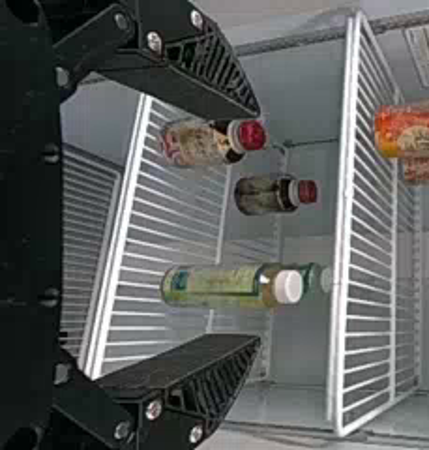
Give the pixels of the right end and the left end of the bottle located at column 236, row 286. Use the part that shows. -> column 302, row 285 and column 161, row 287
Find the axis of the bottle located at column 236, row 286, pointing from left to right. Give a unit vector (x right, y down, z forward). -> (0.82, -0.04, -0.57)
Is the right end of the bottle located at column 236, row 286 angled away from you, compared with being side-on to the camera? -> no
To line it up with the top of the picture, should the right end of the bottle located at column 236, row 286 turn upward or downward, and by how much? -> turn it 1 degree downward
